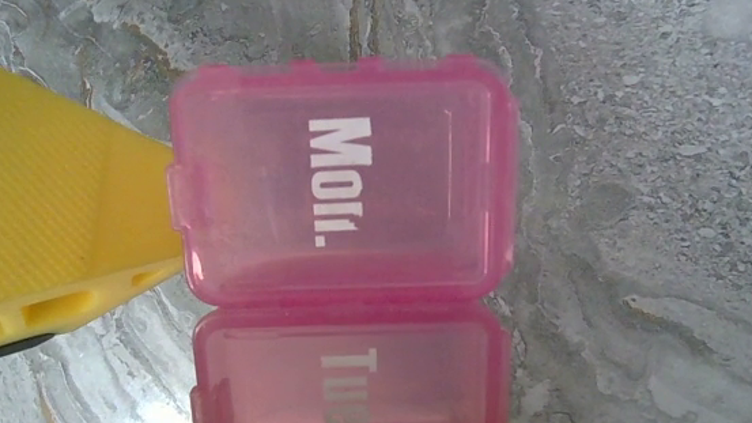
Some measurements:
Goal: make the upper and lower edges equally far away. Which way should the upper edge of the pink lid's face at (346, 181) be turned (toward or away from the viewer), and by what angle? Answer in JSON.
{"turn": "away", "degrees": 5}

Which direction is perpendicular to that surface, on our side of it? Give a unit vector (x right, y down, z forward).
x=0.03, y=0.14, z=-0.99

